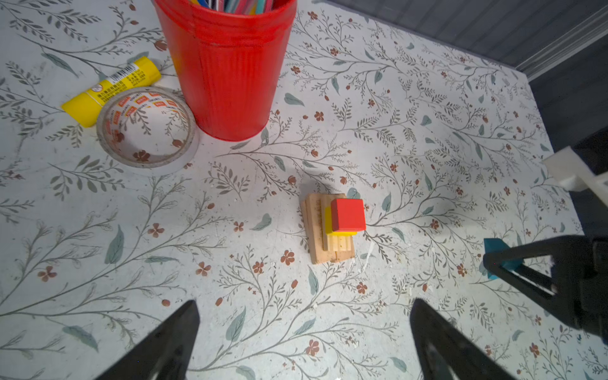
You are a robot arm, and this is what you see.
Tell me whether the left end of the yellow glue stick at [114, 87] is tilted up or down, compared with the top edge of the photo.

down

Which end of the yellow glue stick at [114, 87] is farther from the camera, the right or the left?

the right end

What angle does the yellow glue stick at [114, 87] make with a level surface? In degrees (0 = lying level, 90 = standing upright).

1°

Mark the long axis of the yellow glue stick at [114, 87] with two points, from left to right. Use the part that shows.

[68, 114] and [153, 63]

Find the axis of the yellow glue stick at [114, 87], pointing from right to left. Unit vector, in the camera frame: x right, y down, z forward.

[-0.56, 0.71, -0.42]

